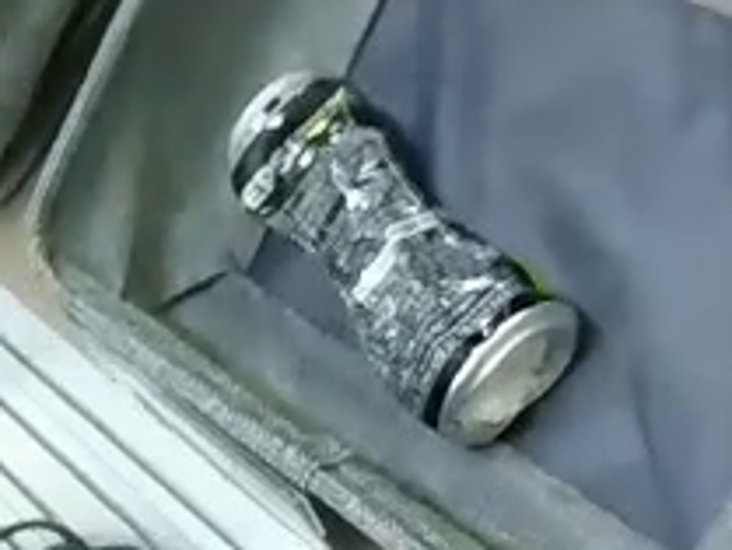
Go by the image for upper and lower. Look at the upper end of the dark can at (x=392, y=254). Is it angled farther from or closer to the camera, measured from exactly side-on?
farther from the camera

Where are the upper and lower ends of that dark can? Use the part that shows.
(x=255, y=97) and (x=524, y=413)

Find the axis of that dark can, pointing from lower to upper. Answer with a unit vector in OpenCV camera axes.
[-0.58, -0.70, 0.41]

